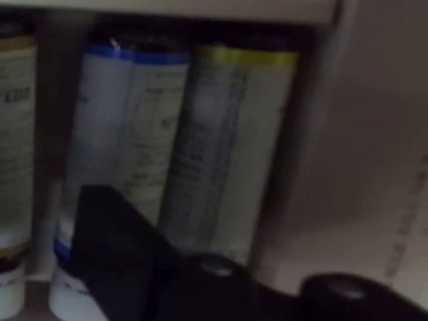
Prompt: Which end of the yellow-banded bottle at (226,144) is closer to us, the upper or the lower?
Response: the upper end

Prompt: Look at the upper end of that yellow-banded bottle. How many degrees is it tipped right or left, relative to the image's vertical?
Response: right by 14°

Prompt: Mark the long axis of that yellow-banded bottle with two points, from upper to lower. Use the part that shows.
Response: (254,31) and (199,253)

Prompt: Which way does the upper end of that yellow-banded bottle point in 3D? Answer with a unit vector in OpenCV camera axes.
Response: x=0.20, y=-0.94, z=-0.28

